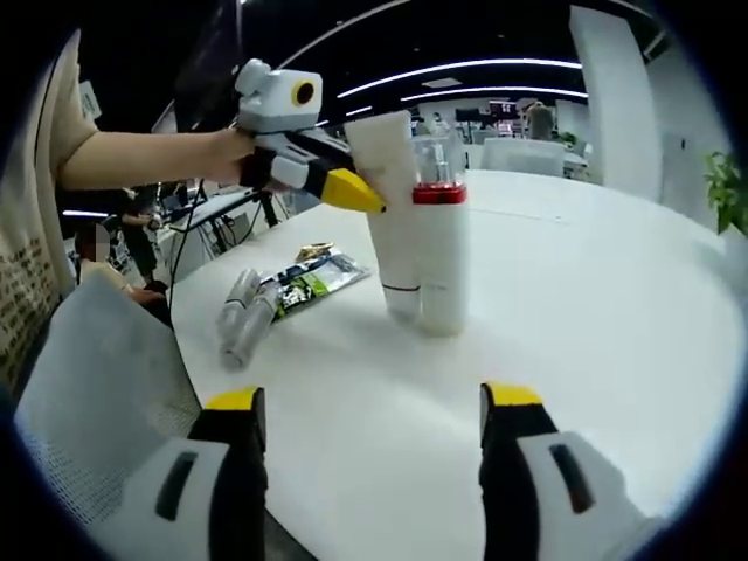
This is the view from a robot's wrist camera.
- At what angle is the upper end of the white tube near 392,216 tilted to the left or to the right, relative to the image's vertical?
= left by 6 degrees
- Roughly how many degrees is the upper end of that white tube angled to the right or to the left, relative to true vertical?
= right by 3 degrees
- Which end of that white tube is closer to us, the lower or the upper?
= upper
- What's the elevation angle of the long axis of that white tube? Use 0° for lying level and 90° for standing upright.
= 86 degrees
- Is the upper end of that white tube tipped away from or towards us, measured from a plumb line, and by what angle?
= away by 2 degrees
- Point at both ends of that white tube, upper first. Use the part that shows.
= 379,113 and 402,320
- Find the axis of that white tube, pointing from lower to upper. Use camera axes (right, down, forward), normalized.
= x=-0.13, y=-0.86, z=-0.50
